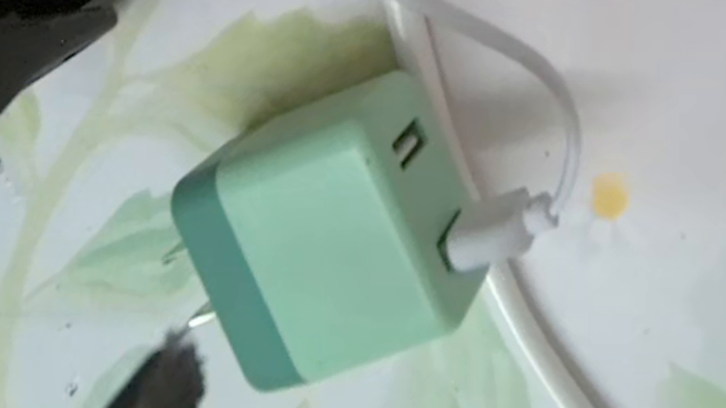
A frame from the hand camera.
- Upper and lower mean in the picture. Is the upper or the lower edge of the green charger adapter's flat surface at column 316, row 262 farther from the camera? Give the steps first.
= Normal (right, down, forward): [-0.34, 0.43, -0.84]
Result: the lower edge
